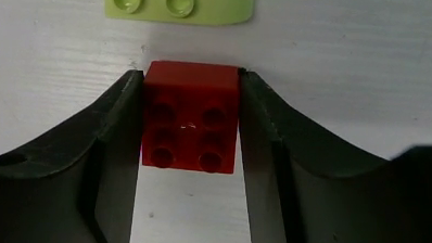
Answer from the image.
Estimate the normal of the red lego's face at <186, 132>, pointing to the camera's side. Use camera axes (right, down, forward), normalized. x=-0.03, y=0.44, z=-0.90
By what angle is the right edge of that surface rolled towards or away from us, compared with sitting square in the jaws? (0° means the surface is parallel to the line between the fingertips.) 4 deg towards
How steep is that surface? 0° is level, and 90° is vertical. 3 deg
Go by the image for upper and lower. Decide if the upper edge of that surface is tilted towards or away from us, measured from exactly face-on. towards
